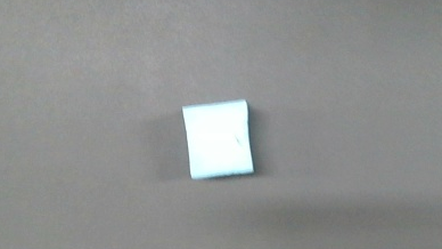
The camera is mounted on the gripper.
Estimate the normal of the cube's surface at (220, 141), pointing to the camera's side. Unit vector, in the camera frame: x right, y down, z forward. x=-0.04, y=0.07, z=-1.00
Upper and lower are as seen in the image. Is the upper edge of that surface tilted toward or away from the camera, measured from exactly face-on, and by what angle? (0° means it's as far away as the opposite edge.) toward the camera by 6 degrees
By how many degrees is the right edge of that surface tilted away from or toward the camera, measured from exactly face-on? toward the camera by 2 degrees
